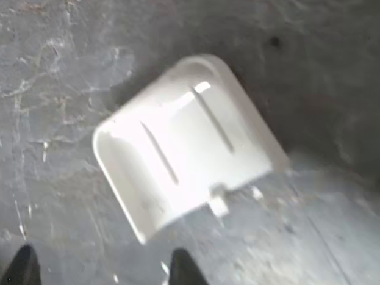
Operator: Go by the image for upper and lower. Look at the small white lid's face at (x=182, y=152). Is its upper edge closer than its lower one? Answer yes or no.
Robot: Yes.
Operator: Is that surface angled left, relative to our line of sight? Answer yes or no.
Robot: Yes.
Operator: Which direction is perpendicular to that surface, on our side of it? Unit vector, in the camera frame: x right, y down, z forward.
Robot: [-0.34, 0.51, -0.79]
